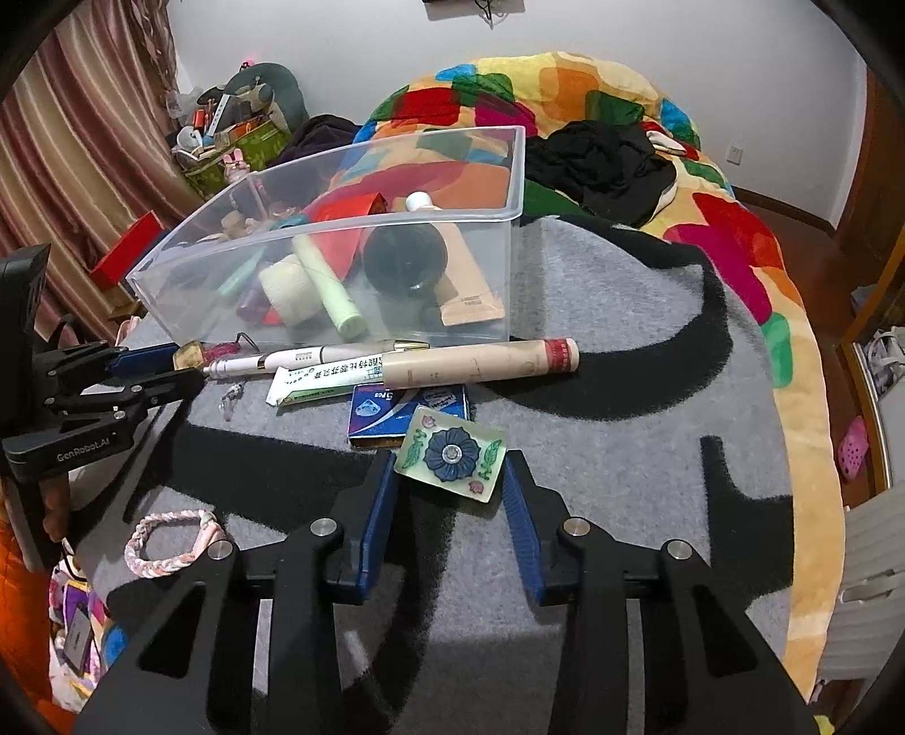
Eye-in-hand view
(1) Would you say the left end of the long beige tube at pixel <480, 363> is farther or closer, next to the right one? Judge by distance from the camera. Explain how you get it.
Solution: Ends: left <382, 374>; right <579, 353>
Axis, right to left (right, down, forward): (-0.99, 0.11, -0.08)
Result: closer
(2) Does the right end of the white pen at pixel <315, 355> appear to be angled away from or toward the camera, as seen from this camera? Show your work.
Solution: Ends: right <429, 341>; left <203, 373>
Axis, left to right (right, down, forward): (0.99, -0.10, -0.11)
Result: toward
